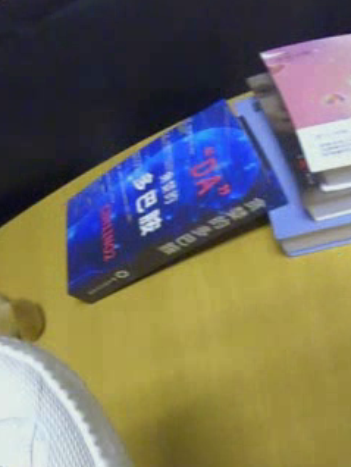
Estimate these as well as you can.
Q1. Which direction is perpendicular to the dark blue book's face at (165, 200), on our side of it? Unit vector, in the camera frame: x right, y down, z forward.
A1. [-0.64, -0.47, -0.60]

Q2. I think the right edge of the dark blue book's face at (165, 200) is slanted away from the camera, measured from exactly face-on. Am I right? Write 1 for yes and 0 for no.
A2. 0

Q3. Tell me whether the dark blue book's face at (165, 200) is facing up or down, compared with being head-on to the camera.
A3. up

